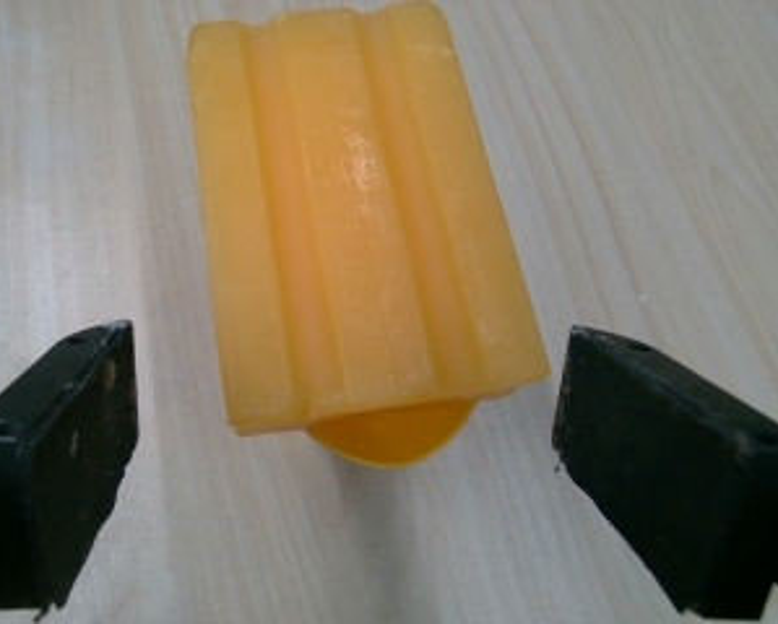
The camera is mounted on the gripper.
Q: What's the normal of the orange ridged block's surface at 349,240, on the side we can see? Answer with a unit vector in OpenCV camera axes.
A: (0.16, -0.29, -0.94)
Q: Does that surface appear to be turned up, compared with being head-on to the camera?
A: yes
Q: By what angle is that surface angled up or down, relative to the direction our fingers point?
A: up by 35 deg
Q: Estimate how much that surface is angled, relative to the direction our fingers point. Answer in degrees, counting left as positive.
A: 1
